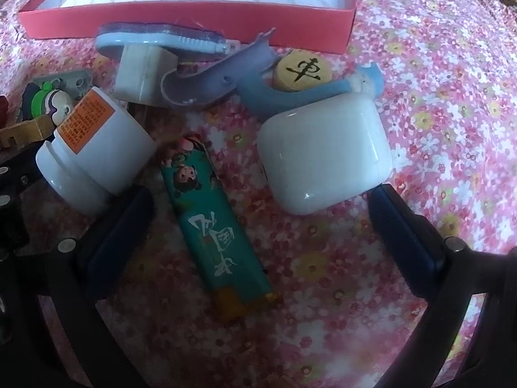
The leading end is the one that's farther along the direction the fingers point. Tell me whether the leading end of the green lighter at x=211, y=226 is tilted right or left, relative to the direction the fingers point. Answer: left
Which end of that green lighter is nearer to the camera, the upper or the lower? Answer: lower
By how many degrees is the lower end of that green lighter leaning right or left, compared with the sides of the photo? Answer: 26 deg right
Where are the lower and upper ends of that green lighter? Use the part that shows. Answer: x=255, y=309 and x=173, y=138
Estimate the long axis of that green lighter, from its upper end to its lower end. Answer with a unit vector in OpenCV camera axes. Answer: x=0.47, y=0.83, z=-0.30
